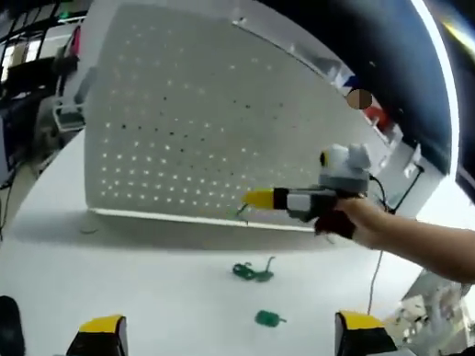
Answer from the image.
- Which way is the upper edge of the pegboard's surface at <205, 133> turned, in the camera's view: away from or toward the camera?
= toward the camera
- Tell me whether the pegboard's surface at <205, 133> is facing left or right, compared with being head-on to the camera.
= right
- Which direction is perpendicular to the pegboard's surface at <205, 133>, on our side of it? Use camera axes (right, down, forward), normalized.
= [0.31, 0.53, -0.79]
